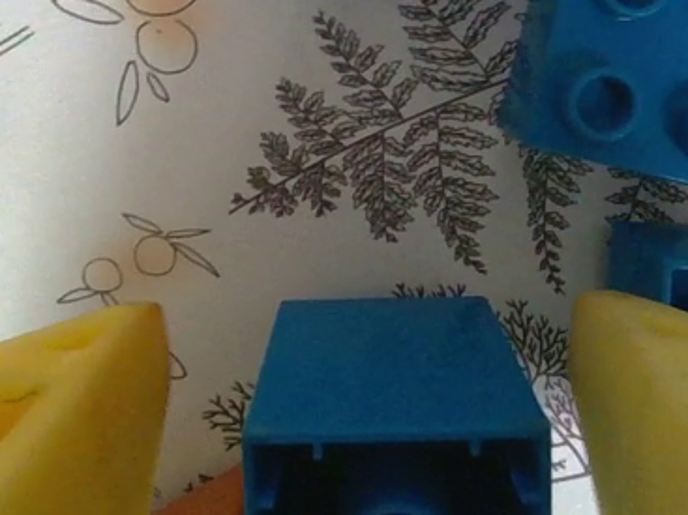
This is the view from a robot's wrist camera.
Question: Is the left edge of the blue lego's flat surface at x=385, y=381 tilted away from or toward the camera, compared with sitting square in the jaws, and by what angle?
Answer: Away by 1 degree.

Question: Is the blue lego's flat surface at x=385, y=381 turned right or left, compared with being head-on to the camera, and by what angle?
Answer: Left by 4 degrees.

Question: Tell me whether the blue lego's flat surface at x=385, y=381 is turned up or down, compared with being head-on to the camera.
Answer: Up.

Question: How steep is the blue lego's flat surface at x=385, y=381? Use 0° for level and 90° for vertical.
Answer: 89 degrees.

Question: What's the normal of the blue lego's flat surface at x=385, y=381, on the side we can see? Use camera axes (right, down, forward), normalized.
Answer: x=-0.04, y=-0.96, z=-0.27

